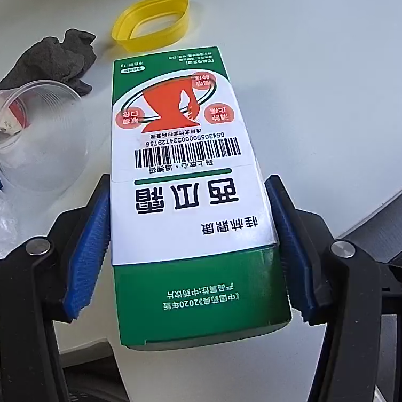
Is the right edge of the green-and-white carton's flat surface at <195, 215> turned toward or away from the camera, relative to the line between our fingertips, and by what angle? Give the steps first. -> Normal (right, down, forward): (-0.02, -0.42, -0.91)
Line between the fingertips: (1.00, 0.00, 0.04)
Result: toward by 3°
